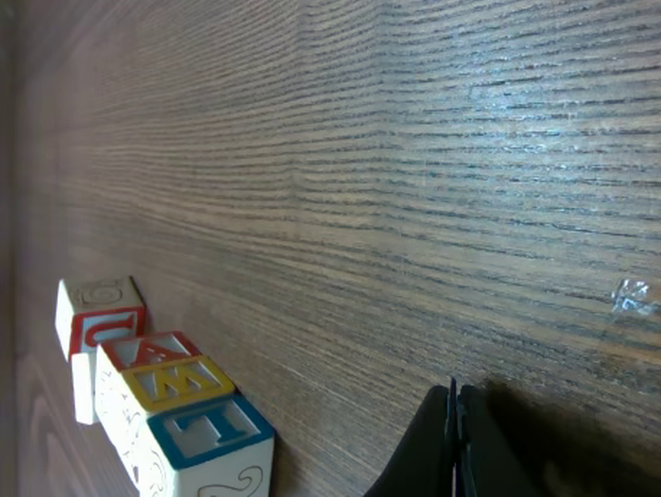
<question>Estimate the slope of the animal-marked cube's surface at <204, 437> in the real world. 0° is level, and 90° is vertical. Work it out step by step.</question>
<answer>Normal (right, down, forward): [0.16, -0.95, -0.27]
Up: [-0.82, 0.04, -0.57]
Result: 89 degrees</answer>
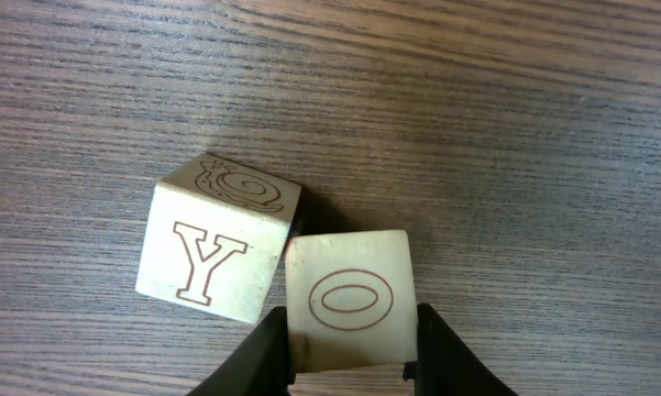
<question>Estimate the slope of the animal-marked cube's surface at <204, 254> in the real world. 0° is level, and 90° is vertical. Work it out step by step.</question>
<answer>Normal (right, down, forward): [-0.02, 0.31, -0.95]
Up: [-0.03, 0.33, -0.94]
Result: 1 degree</answer>
